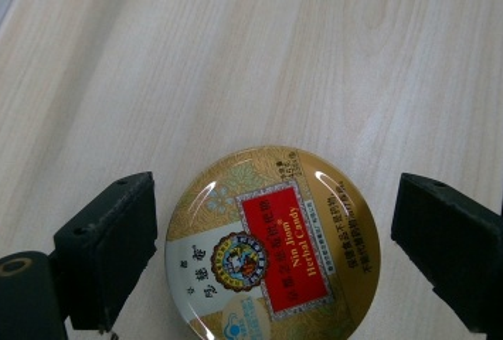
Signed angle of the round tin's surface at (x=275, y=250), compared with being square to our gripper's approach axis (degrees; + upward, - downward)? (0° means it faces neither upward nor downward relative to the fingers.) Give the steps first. Normal (right, down, forward): x=0.06, y=-0.18, z=-0.98
Fingers: x=-0.01, y=-0.30, z=0.95
Result: 28
